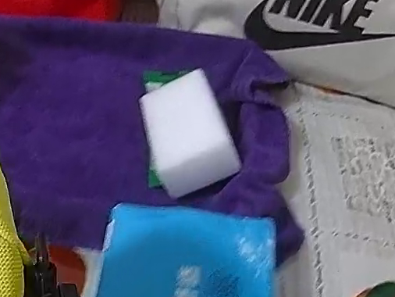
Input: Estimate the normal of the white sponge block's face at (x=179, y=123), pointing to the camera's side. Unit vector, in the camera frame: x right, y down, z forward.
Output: (-0.37, -0.61, -0.70)
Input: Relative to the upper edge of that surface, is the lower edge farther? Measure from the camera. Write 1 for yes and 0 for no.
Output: 0
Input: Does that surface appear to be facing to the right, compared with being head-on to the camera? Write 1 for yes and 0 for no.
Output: 0
